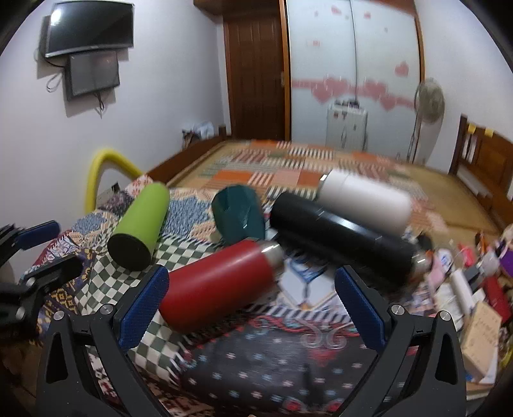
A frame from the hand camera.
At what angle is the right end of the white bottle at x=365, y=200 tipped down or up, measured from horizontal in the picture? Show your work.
Ends: right x=410, y=219; left x=319, y=183
Result: Down by 22°.
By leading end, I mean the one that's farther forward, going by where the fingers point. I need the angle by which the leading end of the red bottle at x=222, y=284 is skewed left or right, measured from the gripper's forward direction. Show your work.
Ends: right x=280, y=247; left x=163, y=318
Axis, left to right (right, down, forward): x=0.78, y=-0.39, z=0.49
Fingers: x=-0.03, y=-0.24, z=0.97
Result: Right by 55°.
